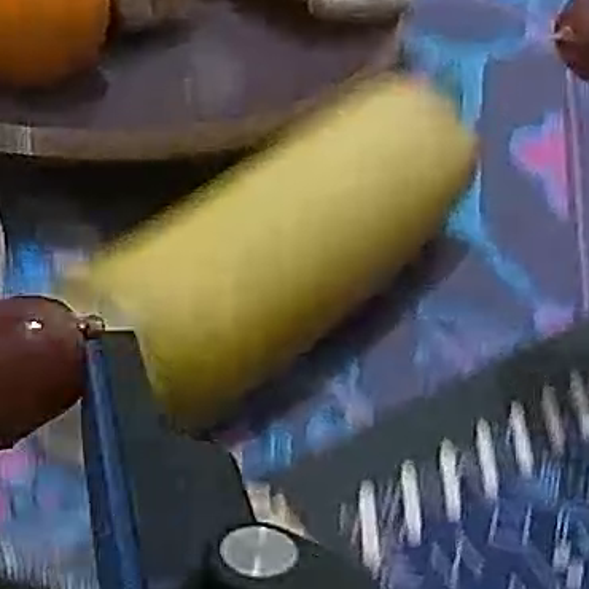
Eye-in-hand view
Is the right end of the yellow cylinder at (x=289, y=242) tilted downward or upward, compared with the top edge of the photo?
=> Up.
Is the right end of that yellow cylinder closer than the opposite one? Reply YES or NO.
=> NO
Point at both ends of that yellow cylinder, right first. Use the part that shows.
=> (x=452, y=101) and (x=119, y=376)
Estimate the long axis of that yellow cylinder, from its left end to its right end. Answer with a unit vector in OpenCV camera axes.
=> [0.60, -0.52, 0.61]
